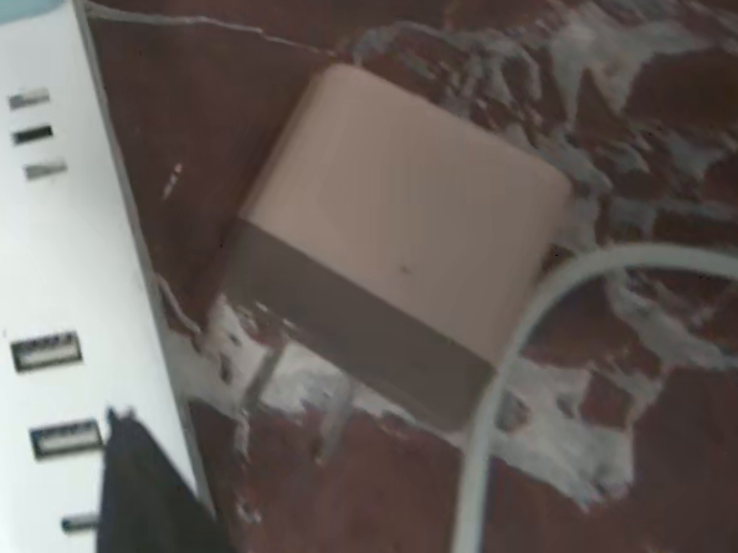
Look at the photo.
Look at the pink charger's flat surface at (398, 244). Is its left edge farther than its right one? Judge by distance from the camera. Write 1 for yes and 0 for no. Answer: 0
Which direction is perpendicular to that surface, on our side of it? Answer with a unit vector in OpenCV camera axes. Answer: (0.23, 0.06, -0.97)
